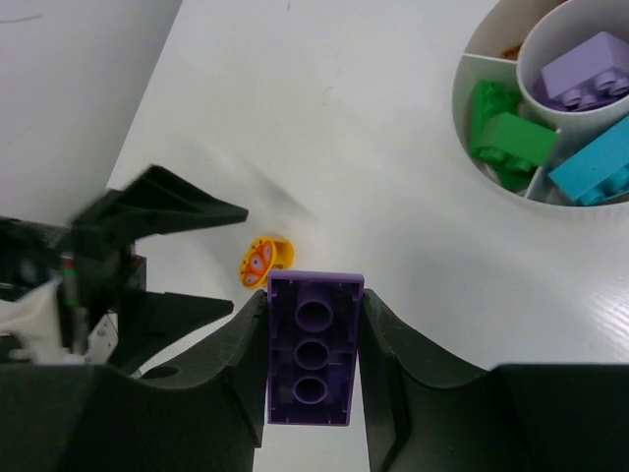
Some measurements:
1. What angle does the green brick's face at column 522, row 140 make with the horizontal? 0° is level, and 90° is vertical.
26 deg
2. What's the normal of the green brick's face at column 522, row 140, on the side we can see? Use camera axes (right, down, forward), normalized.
(-0.23, 0.17, -0.96)
